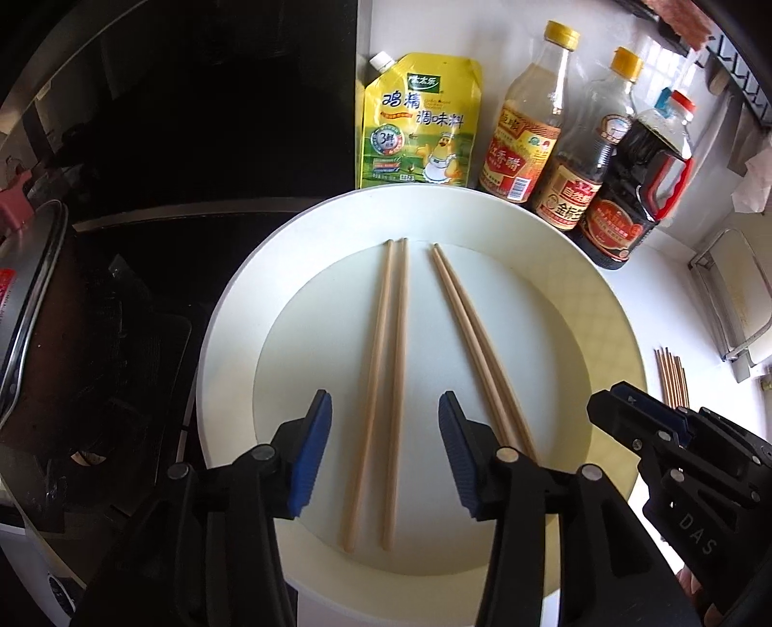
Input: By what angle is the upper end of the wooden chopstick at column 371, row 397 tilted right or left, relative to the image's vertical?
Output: Right by 8°.
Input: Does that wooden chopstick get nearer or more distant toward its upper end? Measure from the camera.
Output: More distant.
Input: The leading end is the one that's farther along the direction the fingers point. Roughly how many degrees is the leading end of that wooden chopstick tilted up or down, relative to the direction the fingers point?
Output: Up by 47°.
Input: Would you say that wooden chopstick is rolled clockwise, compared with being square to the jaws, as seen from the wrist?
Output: Yes.
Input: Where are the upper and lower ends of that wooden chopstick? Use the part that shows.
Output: column 393, row 240 and column 350, row 552
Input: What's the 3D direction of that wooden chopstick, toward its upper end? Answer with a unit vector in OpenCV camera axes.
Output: [0.12, -0.86, 0.49]
